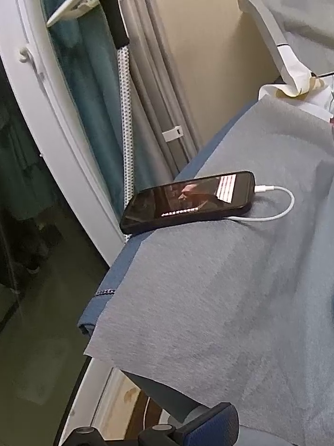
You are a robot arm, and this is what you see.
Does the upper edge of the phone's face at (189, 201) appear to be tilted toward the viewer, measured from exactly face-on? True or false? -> False.
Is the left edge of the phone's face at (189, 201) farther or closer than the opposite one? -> Farther.
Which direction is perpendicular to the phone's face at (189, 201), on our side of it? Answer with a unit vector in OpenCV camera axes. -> x=-0.33, y=-0.76, z=-0.56
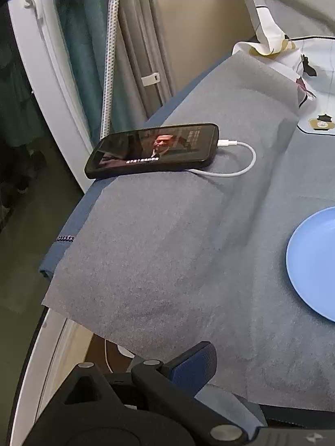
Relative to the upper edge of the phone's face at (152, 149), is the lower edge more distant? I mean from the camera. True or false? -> False.
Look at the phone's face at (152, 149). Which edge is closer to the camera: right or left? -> Right.
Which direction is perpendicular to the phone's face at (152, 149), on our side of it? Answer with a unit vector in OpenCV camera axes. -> x=-0.24, y=-0.63, z=-0.74
